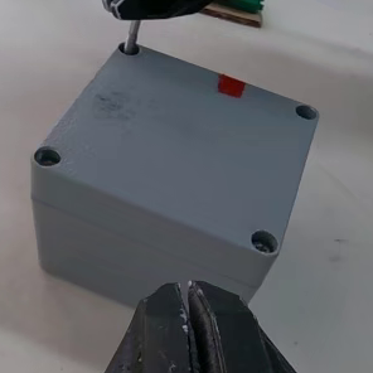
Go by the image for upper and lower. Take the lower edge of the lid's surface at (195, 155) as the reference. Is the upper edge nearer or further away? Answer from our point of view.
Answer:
Further away.
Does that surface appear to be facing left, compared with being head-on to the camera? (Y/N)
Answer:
N
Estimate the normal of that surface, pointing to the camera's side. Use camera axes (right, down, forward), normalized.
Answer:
(0.20, -0.68, -0.71)
